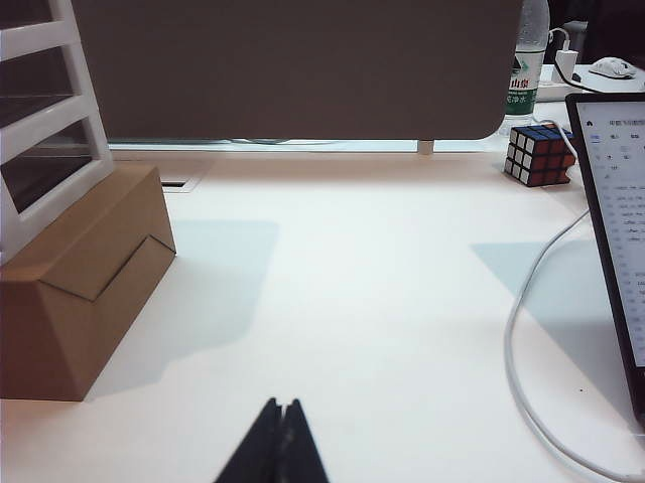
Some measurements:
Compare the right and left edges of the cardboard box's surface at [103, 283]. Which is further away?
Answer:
right
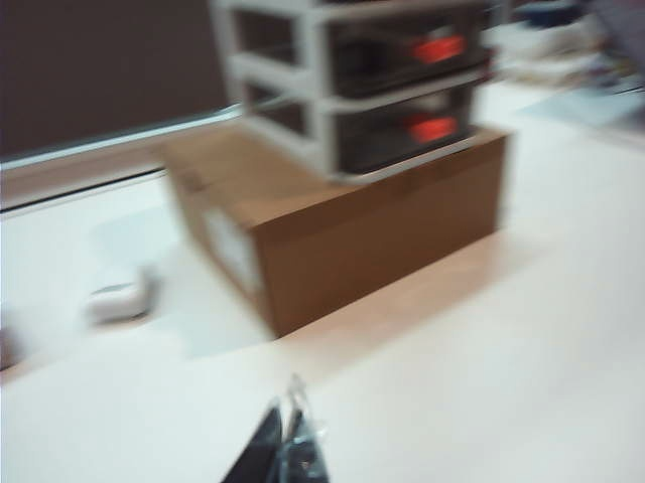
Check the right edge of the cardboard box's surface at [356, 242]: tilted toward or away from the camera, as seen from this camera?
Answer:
away
